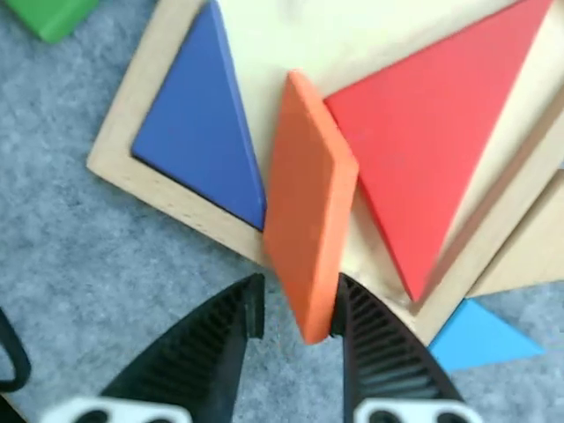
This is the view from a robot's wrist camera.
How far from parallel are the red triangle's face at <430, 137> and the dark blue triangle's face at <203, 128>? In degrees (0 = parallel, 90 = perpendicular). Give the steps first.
Normal (right, down, forward): (-0.03, 0.22, -0.98)
Other normal: (-0.01, 0.22, -0.98)
Result: 1 deg
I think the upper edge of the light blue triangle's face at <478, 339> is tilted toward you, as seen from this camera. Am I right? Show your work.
Normal (right, down, forward): (-0.02, 0.22, -0.97)
Result: Yes
